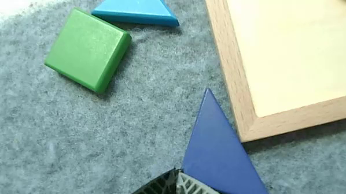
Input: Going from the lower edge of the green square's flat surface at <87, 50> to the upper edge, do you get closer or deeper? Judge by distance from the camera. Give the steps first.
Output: Normal (right, down, forward): (-0.18, -0.20, -0.96)
Result: deeper
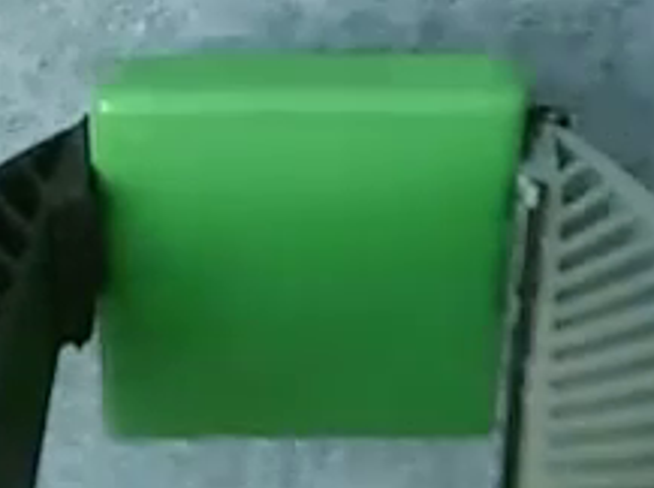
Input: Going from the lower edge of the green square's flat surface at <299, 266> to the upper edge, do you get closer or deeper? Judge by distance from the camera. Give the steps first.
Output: Normal (right, down, forward): (0.06, 0.56, -0.82)
Result: closer
